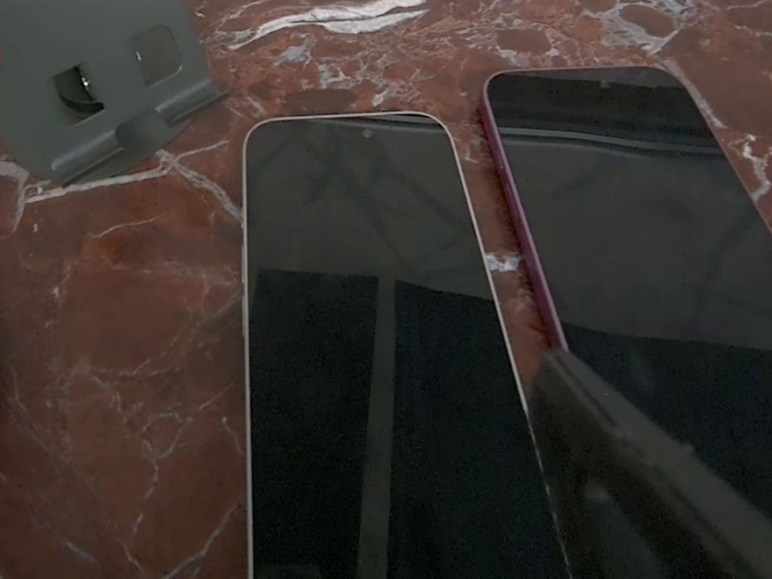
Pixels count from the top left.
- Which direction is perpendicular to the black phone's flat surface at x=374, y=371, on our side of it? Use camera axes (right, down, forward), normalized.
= (0.15, -0.37, -0.92)
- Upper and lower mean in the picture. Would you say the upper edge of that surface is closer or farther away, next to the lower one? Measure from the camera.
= farther away
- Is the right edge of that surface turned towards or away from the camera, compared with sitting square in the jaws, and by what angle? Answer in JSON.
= {"direction": "towards", "degrees": 3}
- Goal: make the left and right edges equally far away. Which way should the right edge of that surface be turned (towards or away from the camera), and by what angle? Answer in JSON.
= {"turn": "towards", "degrees": 8}
